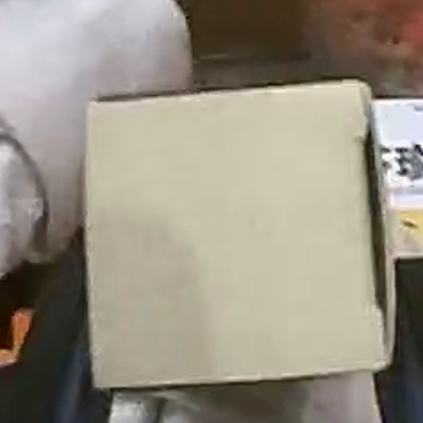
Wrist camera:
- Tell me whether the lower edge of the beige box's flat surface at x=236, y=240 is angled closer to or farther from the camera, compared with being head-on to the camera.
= closer
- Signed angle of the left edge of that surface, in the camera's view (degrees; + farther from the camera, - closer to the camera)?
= 2
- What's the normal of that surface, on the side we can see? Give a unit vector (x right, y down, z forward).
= [-0.06, -0.29, -0.96]
